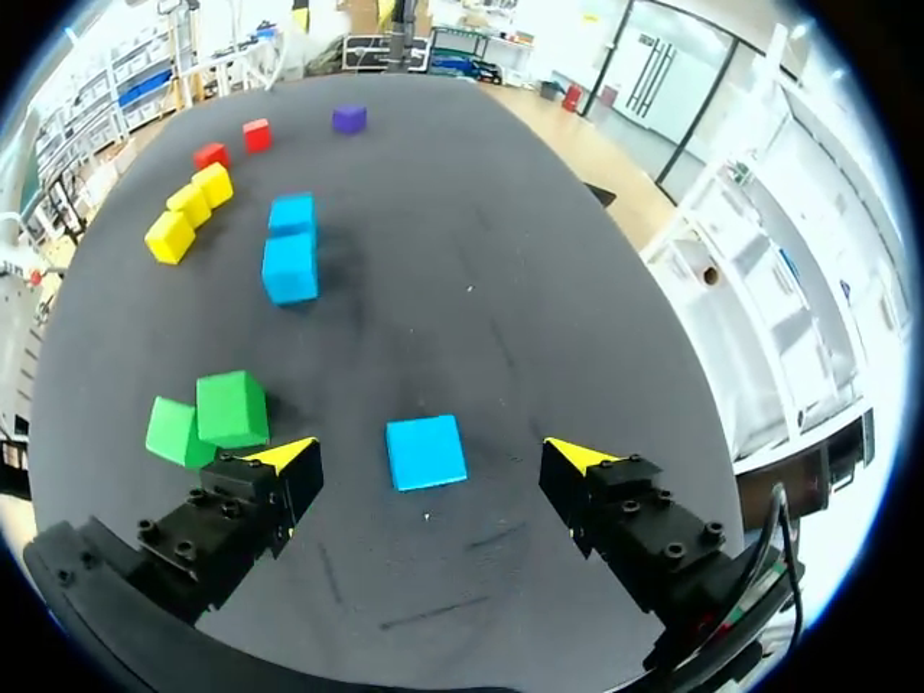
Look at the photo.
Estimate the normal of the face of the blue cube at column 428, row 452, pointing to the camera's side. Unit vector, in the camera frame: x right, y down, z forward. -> (0.21, -0.42, -0.88)
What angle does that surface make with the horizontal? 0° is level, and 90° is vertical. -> 2°
